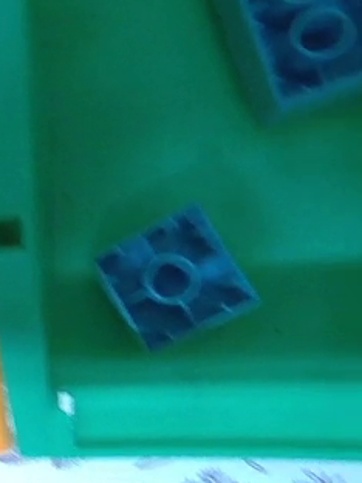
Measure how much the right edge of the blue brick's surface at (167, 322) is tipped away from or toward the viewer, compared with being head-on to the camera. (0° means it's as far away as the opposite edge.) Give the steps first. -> Normal (right, down, forward): x=0.12, y=-0.03, z=-0.99
Result: 6° away.
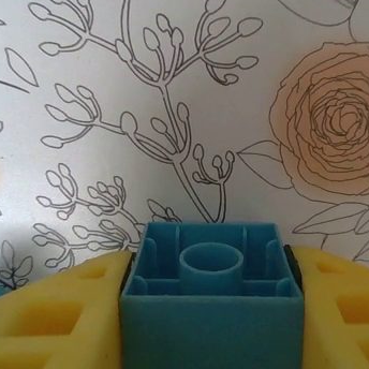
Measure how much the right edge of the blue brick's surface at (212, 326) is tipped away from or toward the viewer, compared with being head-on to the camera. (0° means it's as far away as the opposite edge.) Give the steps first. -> Normal (right, down, forward): x=-0.09, y=0.33, z=-0.94
Result: 2° toward.
